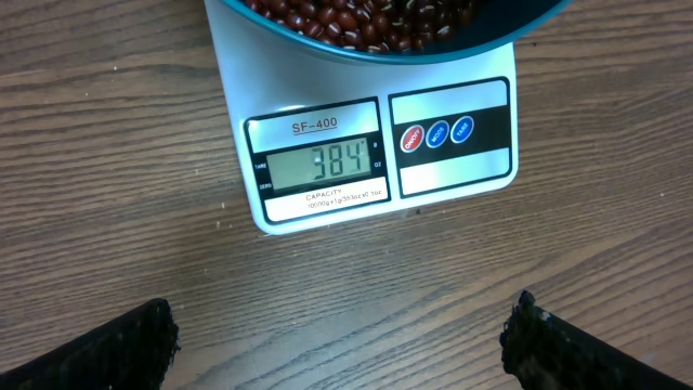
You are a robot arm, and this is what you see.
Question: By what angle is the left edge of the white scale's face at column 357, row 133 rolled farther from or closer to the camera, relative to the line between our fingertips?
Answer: Closer by 10°

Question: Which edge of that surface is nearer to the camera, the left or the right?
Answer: Left

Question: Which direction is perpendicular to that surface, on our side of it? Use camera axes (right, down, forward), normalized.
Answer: (0.16, 0.21, -0.96)

